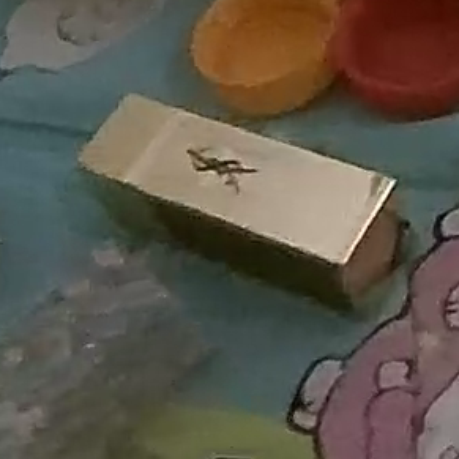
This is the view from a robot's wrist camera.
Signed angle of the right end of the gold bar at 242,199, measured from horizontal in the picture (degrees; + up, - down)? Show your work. Ends: right 395,267; left 91,128
Result: -25
